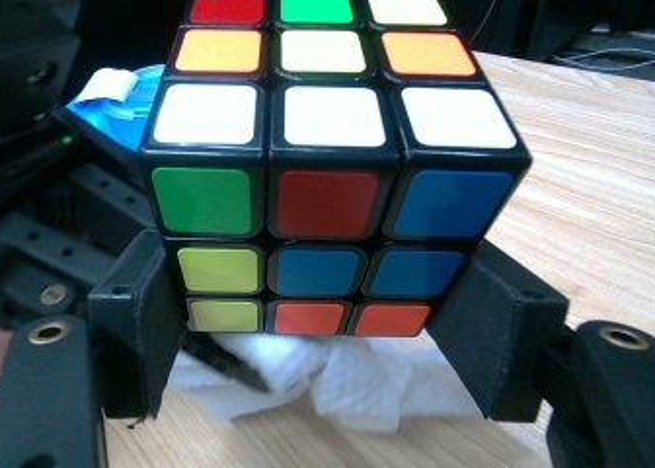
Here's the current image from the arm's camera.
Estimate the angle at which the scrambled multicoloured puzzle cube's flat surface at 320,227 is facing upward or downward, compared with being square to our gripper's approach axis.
33° down
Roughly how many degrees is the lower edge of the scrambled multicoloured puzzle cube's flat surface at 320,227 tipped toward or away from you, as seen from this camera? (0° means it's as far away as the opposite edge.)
50° away
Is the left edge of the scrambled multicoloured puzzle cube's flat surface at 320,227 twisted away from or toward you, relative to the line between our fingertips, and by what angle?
0°
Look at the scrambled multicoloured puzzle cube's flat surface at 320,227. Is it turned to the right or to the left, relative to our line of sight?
right
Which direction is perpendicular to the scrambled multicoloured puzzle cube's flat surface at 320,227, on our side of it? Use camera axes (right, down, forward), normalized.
x=0.10, y=0.78, z=-0.62
